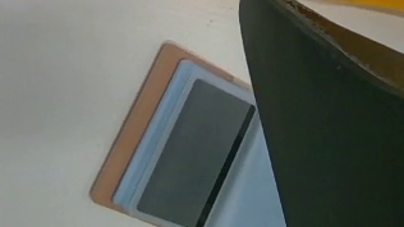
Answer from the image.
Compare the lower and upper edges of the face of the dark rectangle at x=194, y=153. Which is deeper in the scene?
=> Lower
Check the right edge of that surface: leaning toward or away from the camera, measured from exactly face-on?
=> Away
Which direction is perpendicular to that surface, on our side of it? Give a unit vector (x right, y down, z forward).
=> x=0.49, y=0.30, z=-0.82
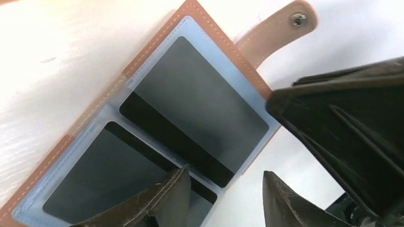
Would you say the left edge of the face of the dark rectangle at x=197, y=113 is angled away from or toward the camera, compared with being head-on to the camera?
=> Toward
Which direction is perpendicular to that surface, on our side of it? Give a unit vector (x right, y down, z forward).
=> x=0.45, y=0.06, z=-0.89
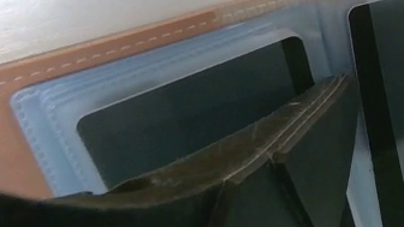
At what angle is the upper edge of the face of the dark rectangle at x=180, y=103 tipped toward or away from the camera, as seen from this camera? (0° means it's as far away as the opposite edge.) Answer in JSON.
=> {"direction": "toward", "degrees": 26}
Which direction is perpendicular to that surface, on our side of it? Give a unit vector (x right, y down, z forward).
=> x=0.13, y=0.45, z=-0.88
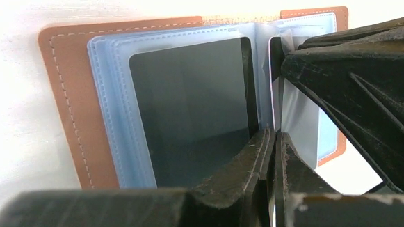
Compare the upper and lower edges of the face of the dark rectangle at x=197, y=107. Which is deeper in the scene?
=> Lower
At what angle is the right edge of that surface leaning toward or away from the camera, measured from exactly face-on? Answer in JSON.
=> {"direction": "away", "degrees": 24}
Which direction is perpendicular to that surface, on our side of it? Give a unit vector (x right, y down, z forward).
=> x=0.41, y=0.22, z=-0.89
